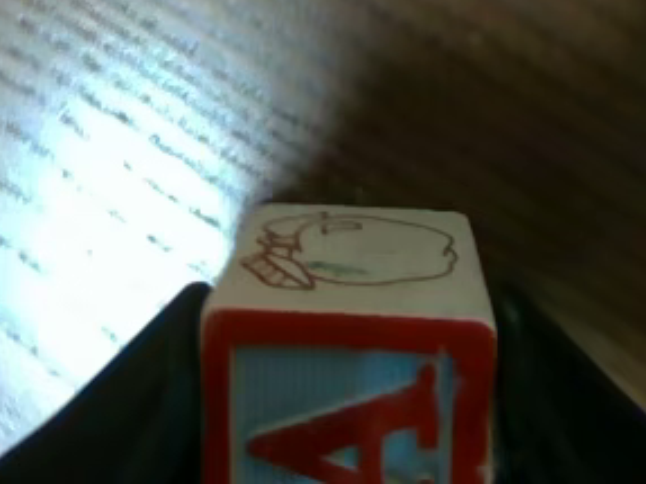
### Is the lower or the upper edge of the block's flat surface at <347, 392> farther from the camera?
The lower edge

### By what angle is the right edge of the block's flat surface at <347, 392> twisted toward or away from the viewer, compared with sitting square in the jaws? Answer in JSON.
{"direction": "toward", "degrees": 1}

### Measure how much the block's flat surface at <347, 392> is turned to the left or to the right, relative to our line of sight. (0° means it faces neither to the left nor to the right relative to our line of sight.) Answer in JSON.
{"direction": "left", "degrees": 1}

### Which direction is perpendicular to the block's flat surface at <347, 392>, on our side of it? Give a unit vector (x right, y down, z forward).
[-0.05, 0.28, -0.96]

